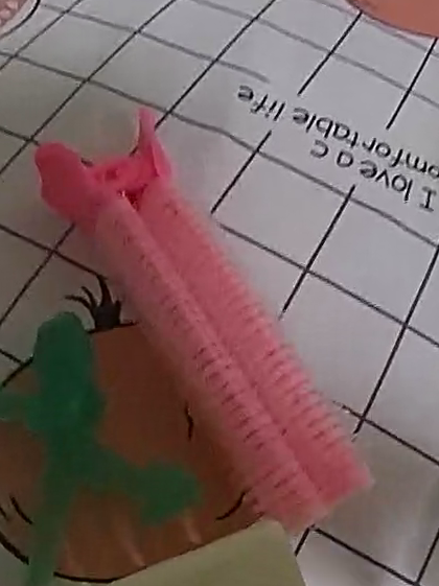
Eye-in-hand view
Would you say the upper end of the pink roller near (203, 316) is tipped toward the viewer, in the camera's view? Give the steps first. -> Ends: upper (75, 123); lower (325, 515)
Axis, lower to upper (right, down, forward): x=-0.51, y=-0.78, z=0.37
Result: nope
